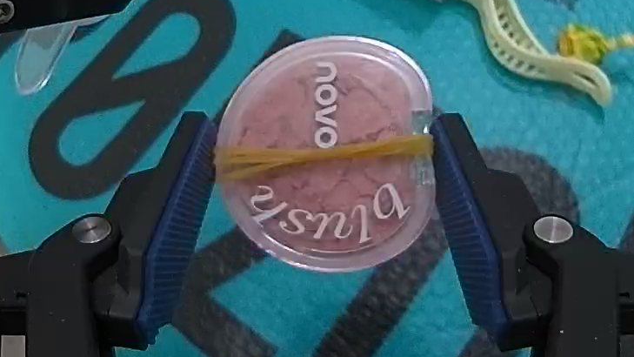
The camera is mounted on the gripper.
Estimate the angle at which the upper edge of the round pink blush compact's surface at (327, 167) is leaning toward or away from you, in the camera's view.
9 degrees away
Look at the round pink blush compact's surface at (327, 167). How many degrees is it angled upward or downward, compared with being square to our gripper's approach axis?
44 degrees up
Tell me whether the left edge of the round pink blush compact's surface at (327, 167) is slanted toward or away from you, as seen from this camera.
Away
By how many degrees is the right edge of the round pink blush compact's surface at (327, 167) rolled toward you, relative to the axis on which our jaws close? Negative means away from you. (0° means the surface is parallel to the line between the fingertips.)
9
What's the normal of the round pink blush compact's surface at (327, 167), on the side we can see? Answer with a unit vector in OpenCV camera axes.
(-0.17, -0.14, -0.98)
